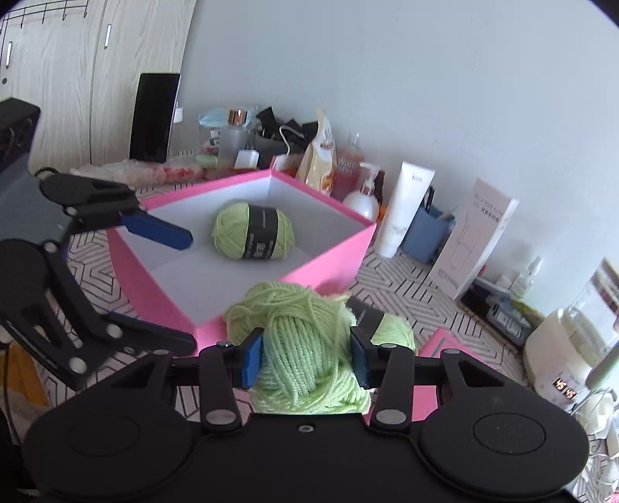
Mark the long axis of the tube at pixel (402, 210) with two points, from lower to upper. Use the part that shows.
(381, 255) and (421, 164)

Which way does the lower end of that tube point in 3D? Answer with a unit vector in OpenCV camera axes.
(-0.27, 0.83, 0.49)

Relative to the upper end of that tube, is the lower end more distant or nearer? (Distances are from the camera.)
more distant

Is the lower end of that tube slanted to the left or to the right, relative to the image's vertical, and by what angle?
24 degrees left

